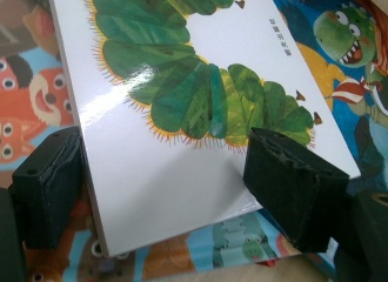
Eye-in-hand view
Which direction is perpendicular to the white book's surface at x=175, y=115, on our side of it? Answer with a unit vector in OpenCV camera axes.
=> (0.40, -0.29, -0.87)
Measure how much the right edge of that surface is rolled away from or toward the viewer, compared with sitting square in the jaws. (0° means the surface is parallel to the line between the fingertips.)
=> 12 deg away.
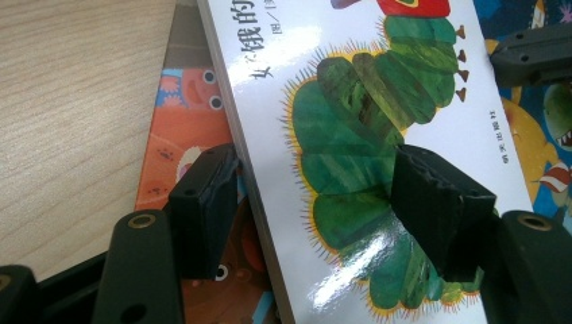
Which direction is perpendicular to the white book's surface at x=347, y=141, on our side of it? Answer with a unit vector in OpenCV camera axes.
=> (0.35, -0.10, -0.93)
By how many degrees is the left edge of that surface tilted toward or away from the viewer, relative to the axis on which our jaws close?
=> 21 deg toward.
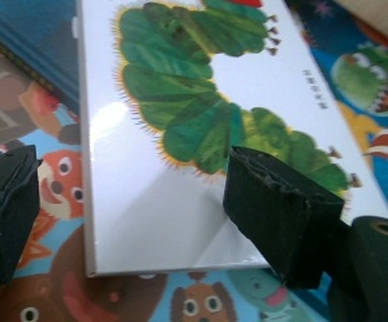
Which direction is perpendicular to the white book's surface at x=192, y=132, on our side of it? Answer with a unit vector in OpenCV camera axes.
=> (0.44, -0.41, -0.80)
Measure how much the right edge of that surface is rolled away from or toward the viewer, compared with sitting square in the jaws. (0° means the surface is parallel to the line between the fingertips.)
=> 11 deg away.
